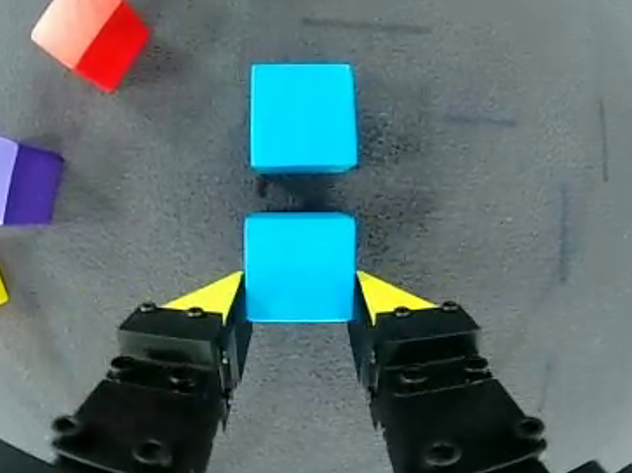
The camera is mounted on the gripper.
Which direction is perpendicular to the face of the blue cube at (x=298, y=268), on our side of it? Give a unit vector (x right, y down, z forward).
[0.05, 0.15, -0.99]

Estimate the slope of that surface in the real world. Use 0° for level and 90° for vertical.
3°.

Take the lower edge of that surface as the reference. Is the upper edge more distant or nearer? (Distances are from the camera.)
Nearer.

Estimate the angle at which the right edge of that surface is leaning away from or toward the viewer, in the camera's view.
0°.

